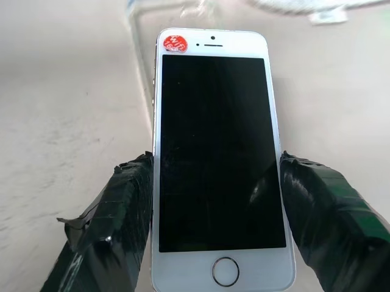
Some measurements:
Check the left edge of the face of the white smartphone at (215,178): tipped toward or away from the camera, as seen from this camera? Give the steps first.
Normal (right, down, forward): (0.07, -0.32, -0.94)
Result: Toward
